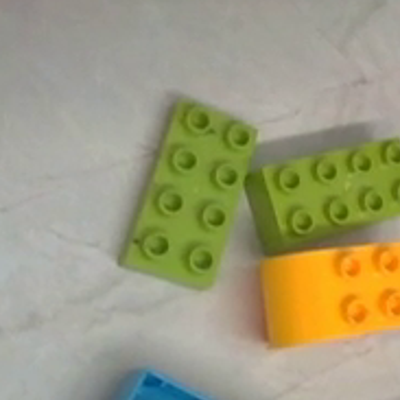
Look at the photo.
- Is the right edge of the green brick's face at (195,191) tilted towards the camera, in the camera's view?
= nope
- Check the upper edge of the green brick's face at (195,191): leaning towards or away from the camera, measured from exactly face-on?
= away from the camera
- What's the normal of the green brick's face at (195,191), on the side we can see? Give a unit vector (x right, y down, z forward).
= [0.32, -0.18, -0.93]
